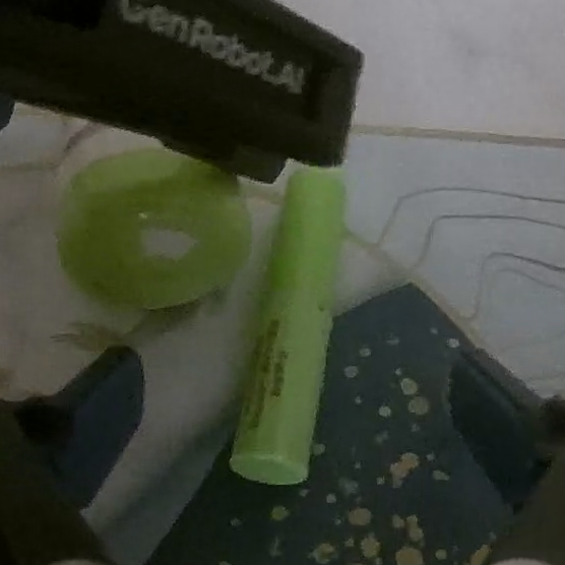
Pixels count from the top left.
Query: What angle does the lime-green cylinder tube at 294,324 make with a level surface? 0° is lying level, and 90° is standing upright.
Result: 1°.
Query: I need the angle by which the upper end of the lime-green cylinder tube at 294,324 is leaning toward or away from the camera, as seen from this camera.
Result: 31° away.
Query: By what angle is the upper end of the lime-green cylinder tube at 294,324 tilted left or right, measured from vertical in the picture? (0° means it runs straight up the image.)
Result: 10° right.
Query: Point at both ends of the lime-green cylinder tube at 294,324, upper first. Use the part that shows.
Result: 321,163 and 266,485
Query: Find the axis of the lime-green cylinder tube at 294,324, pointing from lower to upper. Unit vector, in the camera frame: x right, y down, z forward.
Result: x=0.15, y=-0.83, z=0.54
